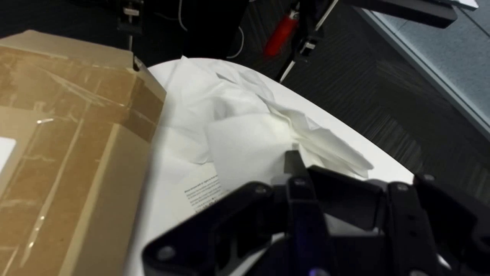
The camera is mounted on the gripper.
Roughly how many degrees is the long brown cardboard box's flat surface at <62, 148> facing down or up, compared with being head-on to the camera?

26° up.

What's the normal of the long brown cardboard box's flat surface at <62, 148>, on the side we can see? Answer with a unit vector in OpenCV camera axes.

[0.28, -0.46, -0.84]

